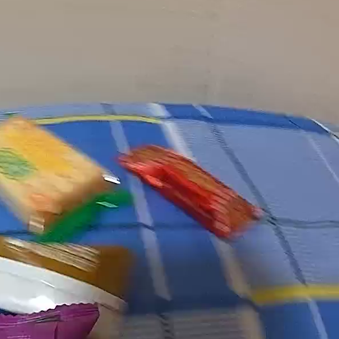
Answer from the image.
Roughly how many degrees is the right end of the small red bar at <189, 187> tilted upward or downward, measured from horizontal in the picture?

Downward by 35 degrees.

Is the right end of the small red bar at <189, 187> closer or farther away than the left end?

Closer.

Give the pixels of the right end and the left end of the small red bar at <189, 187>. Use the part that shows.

<250, 233> and <124, 146>

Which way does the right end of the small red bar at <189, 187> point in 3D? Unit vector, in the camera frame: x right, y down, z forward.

x=0.78, y=0.48, z=-0.39

